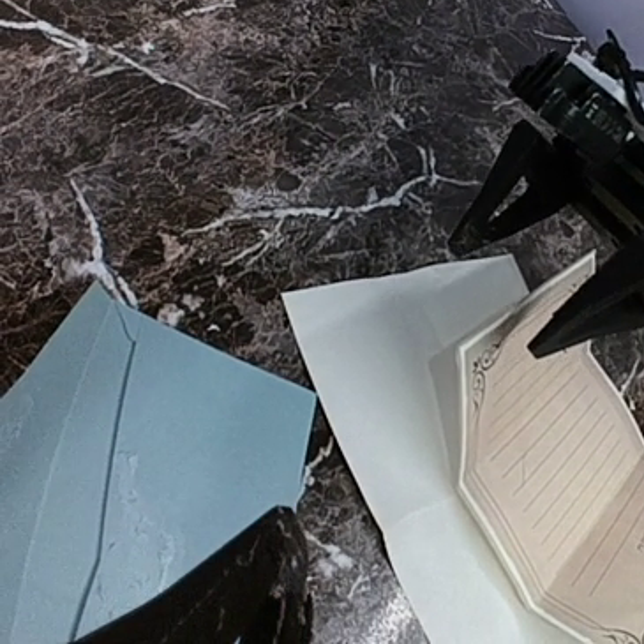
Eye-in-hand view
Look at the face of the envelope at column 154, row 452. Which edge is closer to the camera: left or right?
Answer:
The left edge
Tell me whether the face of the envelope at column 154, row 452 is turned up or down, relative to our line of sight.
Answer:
Up
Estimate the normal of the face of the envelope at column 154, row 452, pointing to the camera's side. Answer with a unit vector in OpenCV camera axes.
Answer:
(0.43, -0.34, -0.83)
